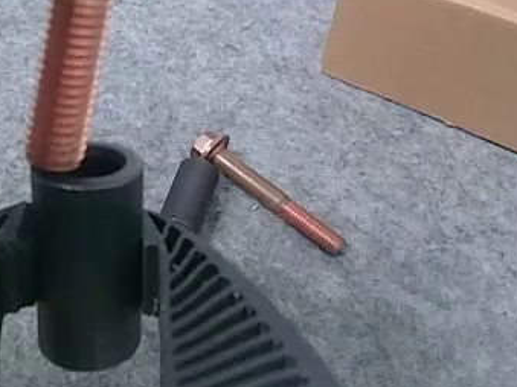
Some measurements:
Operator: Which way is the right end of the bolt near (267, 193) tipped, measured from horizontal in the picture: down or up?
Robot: Down.
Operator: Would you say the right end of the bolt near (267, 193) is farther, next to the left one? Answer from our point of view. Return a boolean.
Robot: False
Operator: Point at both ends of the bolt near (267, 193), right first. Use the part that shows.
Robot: (342, 252) and (196, 138)
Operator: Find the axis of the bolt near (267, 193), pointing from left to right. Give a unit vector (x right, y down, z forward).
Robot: x=0.77, y=0.61, z=-0.19
